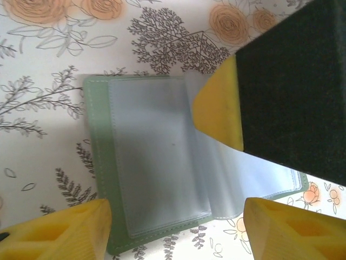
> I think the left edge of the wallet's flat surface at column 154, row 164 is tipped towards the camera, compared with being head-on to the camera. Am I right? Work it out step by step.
Normal (right, down, forward): x=0.29, y=-0.20, z=-0.94
Result: Yep.
